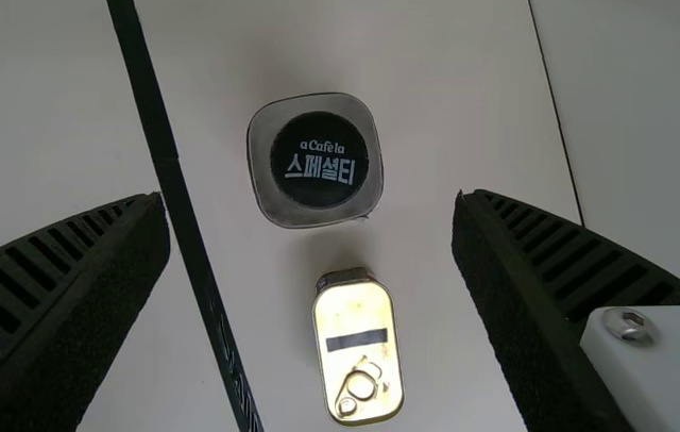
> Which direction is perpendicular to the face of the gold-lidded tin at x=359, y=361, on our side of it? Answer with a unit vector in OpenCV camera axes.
(0.07, 0.12, -0.99)
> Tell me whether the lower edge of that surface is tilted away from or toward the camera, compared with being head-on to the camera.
away
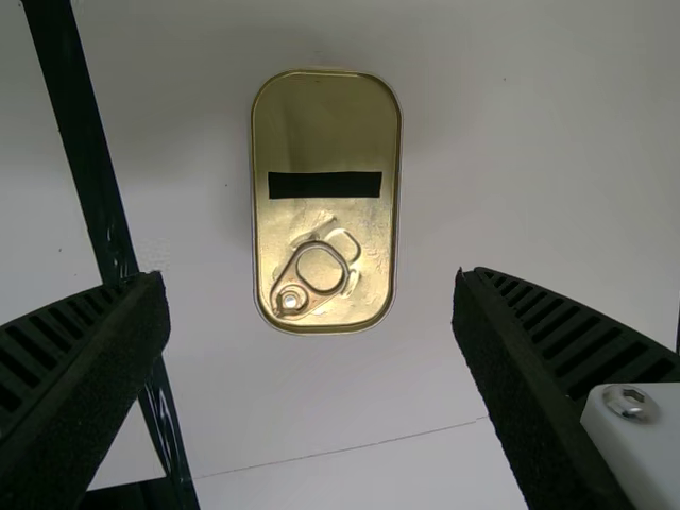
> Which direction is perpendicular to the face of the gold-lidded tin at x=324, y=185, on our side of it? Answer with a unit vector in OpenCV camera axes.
(0.12, 0.24, -0.96)
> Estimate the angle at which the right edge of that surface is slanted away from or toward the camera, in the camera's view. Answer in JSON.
{"direction": "away", "degrees": 5}
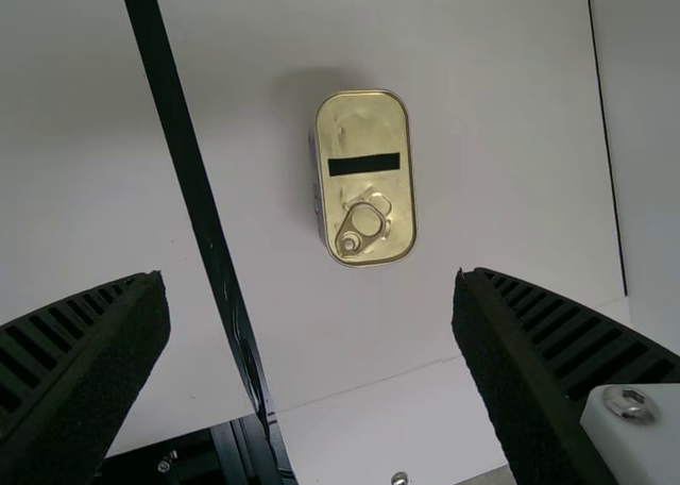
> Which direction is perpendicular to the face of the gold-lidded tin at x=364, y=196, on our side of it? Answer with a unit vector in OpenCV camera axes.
(0.17, 0.07, -0.98)
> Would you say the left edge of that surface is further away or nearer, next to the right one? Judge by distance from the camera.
nearer
